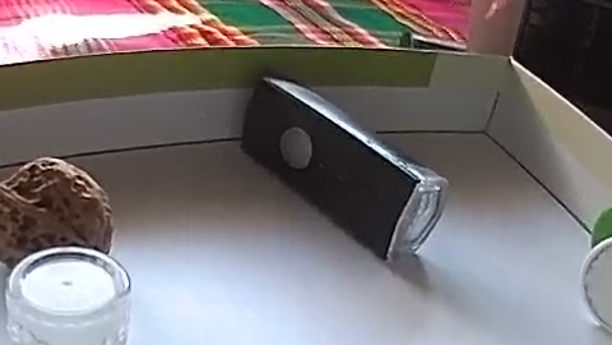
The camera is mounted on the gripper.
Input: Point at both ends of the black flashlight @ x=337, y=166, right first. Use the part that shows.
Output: x=426, y=241 and x=246, y=94
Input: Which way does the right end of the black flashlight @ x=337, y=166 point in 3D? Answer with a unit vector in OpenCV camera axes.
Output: (0.66, 0.55, -0.51)
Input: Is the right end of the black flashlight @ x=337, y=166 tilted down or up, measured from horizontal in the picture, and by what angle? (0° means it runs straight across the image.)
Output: 39° down.
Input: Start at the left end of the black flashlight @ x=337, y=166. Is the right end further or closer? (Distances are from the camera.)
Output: Closer.
